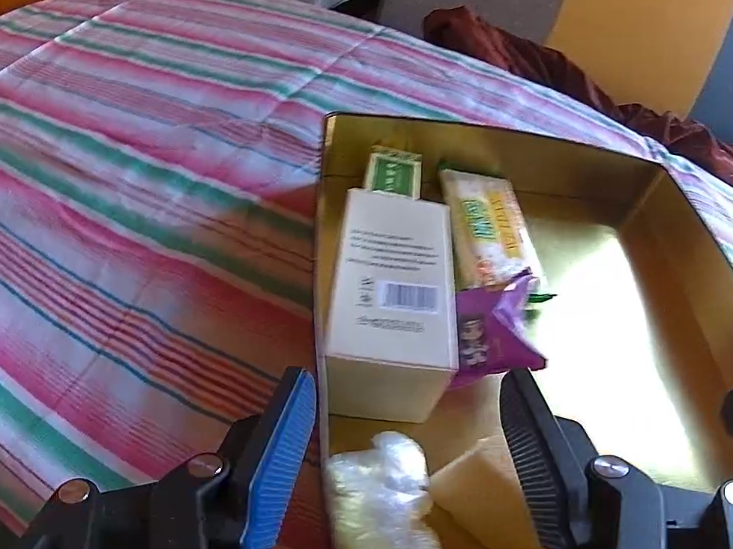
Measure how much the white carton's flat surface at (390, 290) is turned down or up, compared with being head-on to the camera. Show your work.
Normal (right, down, forward): x=0.15, y=-0.63, z=-0.76
Result: 38° up.
